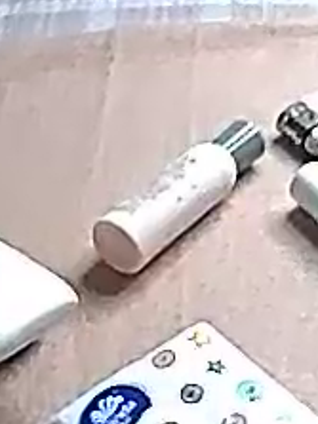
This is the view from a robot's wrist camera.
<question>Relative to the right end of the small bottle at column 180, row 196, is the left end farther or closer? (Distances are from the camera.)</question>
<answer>closer</answer>
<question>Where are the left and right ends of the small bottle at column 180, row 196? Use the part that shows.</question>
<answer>column 102, row 263 and column 258, row 130</answer>
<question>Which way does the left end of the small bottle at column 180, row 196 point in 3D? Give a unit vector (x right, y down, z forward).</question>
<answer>(-0.61, 0.53, -0.59)</answer>
